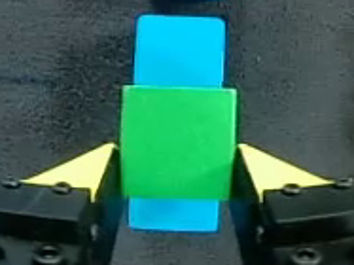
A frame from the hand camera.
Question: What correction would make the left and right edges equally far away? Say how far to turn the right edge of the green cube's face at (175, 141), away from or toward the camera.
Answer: Turn it 1° away from the camera.

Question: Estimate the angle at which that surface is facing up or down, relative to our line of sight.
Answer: 9° down.

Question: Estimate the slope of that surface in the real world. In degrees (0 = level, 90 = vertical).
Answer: 3°.

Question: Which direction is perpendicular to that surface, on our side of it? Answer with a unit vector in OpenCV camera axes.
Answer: [-0.01, 0.13, -0.99]

